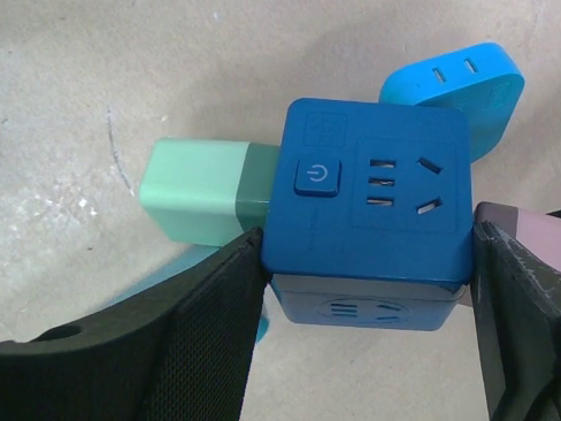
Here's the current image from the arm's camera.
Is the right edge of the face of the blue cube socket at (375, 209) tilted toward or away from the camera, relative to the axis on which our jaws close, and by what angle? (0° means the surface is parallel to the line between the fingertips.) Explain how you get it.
Normal (right, down, forward): (-0.12, -0.38, -0.92)
Line between the fingertips: (0.97, 0.02, -0.23)
Result: away by 5 degrees
